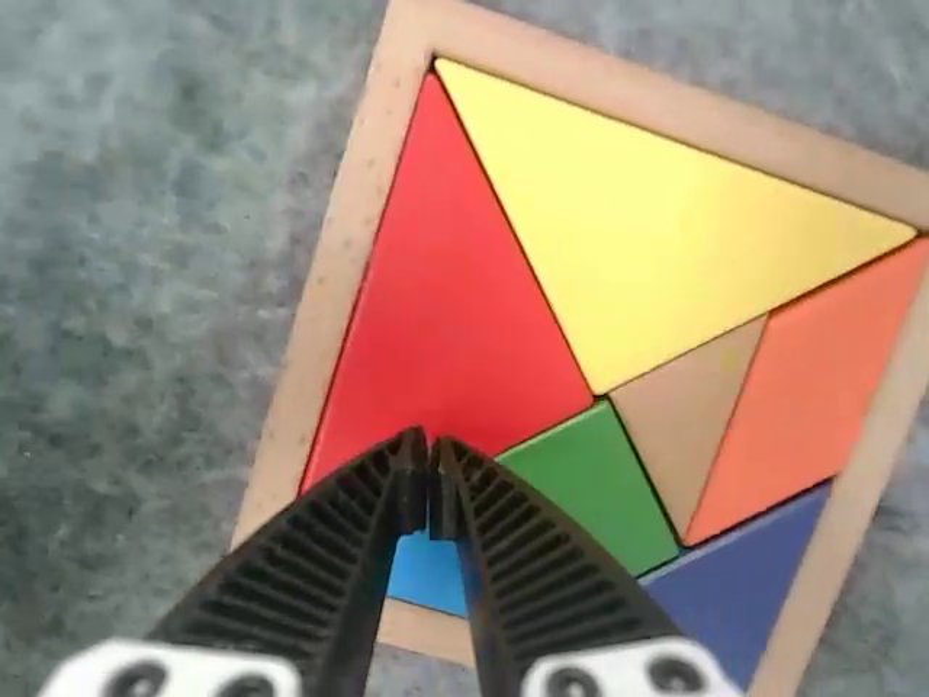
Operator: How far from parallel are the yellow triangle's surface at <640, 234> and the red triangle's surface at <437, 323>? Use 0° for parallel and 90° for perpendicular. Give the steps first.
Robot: Normal (right, down, forward): [0.04, 0.13, -0.99]
Other normal: [-0.01, 0.16, -0.99]
Result: 3 degrees.
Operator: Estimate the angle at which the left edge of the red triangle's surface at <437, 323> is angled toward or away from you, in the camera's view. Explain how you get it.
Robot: Normal (right, down, forward): [-0.01, 0.16, -0.99]
Result: 3 degrees away.
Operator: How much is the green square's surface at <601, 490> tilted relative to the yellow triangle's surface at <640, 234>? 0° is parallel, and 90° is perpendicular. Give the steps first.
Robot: Normal (right, down, forward): [0.01, 0.16, -0.99]
Other normal: [0.04, 0.13, -0.99]
Result: 2 degrees.
